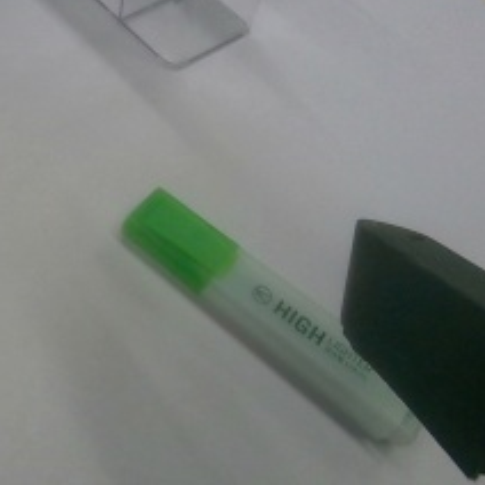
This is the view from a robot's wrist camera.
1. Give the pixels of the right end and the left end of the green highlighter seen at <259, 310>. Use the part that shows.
<412, 438> and <136, 207>
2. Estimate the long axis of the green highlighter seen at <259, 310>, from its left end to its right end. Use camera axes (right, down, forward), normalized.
[0.77, 0.63, -0.08]
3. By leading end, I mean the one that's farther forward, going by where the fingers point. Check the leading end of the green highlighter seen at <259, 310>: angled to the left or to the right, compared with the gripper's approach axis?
left
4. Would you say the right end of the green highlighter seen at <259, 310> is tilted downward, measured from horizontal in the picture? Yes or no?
yes
